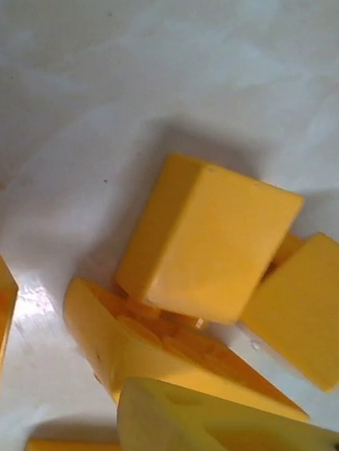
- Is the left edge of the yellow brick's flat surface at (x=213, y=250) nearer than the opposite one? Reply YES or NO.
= YES
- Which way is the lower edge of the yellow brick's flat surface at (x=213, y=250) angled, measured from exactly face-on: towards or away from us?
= Away.
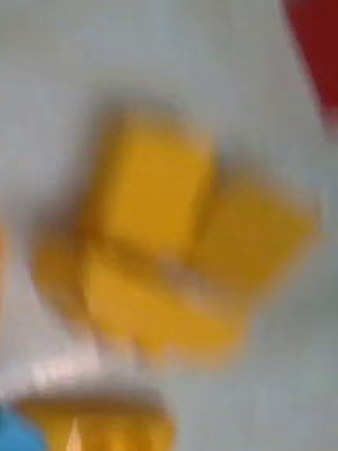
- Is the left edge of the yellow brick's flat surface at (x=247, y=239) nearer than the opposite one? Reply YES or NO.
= YES
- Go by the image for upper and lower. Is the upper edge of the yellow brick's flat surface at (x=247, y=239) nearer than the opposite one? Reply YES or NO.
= NO
